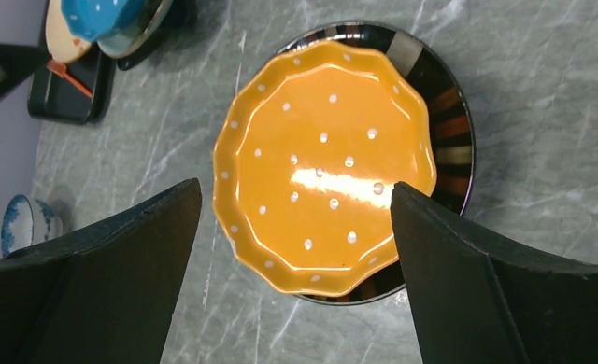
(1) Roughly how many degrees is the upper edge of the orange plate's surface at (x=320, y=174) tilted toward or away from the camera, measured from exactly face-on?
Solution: away from the camera by 7 deg
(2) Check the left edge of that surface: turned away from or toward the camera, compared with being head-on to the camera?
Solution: away from the camera
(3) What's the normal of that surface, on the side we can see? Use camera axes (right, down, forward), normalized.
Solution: x=-0.55, y=-0.09, z=-0.83
